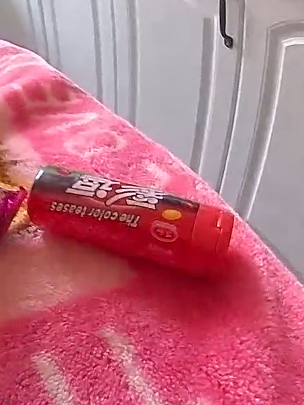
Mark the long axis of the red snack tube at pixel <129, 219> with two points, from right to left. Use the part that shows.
<227, 251> and <29, 194>
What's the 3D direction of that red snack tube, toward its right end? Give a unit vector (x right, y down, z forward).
(0.96, 0.23, -0.15)
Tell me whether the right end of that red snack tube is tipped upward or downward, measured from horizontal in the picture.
down
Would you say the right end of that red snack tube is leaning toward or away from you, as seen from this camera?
toward
